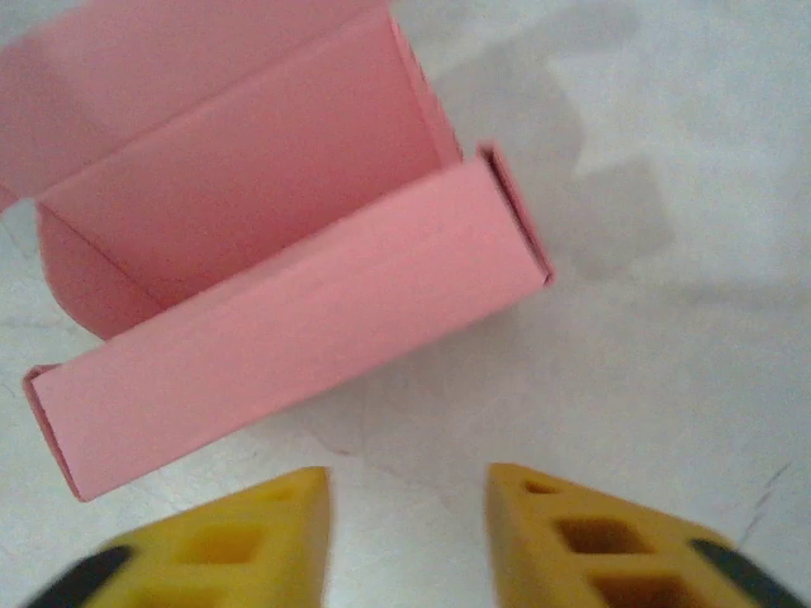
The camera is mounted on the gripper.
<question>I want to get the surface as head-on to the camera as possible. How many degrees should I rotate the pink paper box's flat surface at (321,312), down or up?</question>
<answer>turn it down by 3 deg</answer>
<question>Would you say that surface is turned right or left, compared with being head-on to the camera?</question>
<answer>left</answer>
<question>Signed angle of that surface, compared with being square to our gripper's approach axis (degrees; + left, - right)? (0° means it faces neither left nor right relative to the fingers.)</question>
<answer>10</answer>
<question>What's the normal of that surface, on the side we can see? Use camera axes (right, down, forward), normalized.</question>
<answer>(-0.15, -0.07, -0.99)</answer>
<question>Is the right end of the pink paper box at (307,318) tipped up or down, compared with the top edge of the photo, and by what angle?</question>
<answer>up by 27 deg</answer>
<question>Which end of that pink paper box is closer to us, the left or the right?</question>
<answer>right</answer>
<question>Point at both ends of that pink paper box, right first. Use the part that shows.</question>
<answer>(524,207) and (51,450)</answer>
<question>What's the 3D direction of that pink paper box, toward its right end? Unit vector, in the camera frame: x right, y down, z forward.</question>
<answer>(0.89, -0.45, -0.10)</answer>
